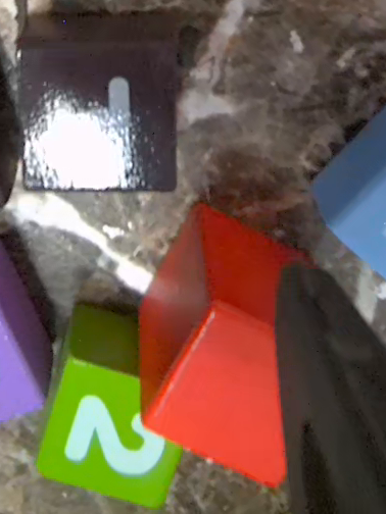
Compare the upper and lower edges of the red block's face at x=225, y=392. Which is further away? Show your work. Normal (right, down, forward): [0.13, 0.61, -0.78]
Result: The lower edge.
